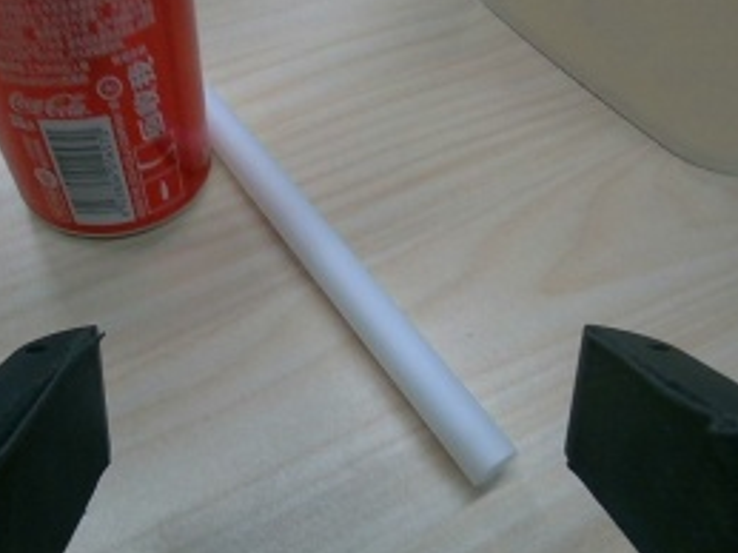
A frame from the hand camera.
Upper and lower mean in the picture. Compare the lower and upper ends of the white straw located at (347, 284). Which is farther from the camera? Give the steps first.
Ends: upper (196, 95); lower (500, 474)
Axis, lower to upper (right, down, forward): (-0.57, -0.68, 0.46)
Result: Upper

